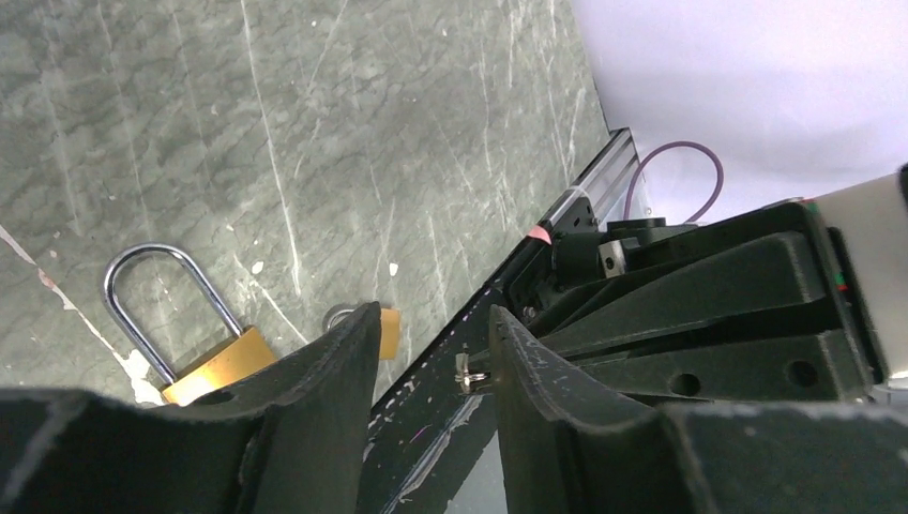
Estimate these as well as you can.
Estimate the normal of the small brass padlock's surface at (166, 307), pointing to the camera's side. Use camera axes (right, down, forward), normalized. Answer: (0.73, -0.03, -0.68)
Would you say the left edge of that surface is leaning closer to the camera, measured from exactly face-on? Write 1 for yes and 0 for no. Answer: 1
